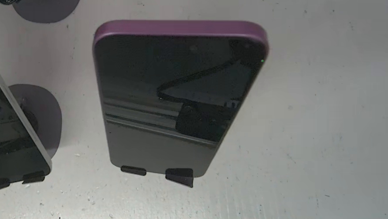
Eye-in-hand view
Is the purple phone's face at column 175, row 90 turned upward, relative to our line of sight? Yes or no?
No
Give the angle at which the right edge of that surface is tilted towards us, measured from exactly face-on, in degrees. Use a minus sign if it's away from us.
-1
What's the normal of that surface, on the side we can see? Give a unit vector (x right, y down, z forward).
[0.03, 0.84, -0.54]
